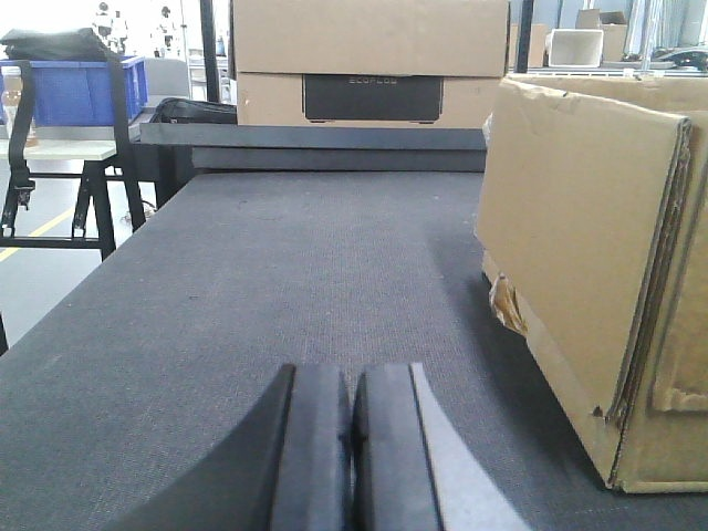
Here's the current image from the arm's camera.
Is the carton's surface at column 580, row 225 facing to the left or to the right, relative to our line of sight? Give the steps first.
Normal (right, down, forward): [-1.00, -0.03, -0.01]
Result: to the left
